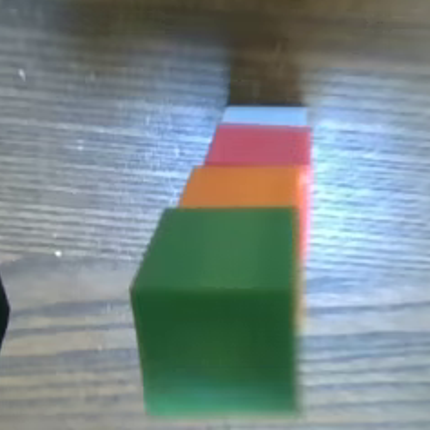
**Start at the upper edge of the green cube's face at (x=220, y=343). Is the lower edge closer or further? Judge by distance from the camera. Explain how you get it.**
Normal (right, down, forward): x=-0.13, y=0.39, z=-0.91
Result: further

